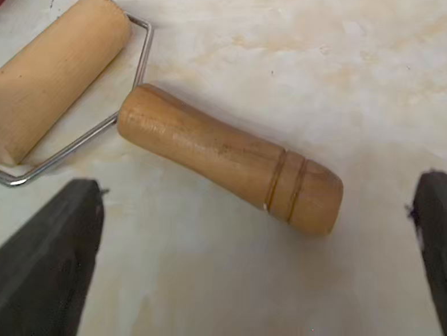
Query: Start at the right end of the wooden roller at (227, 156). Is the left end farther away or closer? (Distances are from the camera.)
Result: Farther away
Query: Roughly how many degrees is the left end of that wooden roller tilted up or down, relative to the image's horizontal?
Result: 26 degrees up
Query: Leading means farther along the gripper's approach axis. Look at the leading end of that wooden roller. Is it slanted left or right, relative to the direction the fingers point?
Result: Left
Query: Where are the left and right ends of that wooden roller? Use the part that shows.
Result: (122, 104) and (338, 210)
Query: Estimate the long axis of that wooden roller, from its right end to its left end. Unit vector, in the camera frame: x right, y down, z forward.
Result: (-0.91, -0.40, 0.14)
